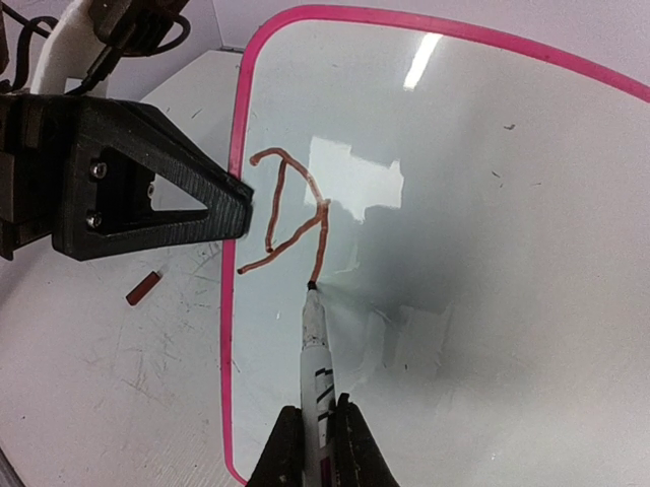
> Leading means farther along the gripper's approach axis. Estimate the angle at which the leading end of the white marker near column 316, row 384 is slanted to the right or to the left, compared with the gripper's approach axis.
1° to the left
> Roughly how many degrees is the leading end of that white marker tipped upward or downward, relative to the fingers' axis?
3° upward
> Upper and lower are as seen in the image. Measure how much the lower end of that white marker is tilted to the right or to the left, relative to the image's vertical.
2° to the right
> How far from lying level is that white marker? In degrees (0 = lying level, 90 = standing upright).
28°
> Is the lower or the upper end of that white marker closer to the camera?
The lower end
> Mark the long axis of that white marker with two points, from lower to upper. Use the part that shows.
column 319, row 486 and column 314, row 282
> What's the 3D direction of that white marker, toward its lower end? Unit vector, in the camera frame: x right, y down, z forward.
[0.04, 0.48, -0.88]
